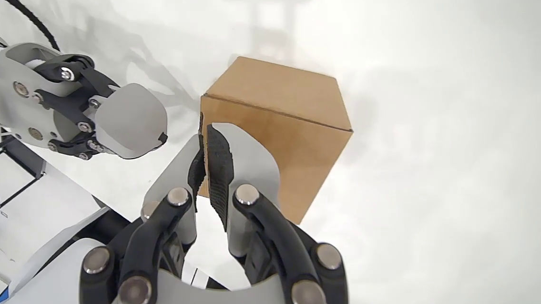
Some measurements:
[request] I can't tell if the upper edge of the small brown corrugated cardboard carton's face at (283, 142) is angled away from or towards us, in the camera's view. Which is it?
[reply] Towards
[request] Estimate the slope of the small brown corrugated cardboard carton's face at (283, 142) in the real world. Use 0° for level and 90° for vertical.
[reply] 9 deg
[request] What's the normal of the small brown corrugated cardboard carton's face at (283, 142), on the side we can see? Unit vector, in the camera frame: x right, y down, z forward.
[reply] [-0.01, 0.54, -0.84]
